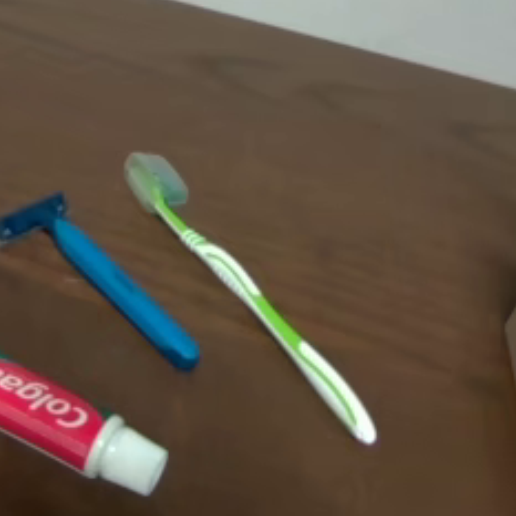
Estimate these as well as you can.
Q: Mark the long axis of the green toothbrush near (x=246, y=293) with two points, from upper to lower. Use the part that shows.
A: (x=126, y=158) and (x=377, y=437)
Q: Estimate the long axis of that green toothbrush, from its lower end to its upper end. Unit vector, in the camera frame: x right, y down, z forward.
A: (-0.61, -0.63, 0.47)
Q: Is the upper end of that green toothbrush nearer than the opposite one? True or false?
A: False
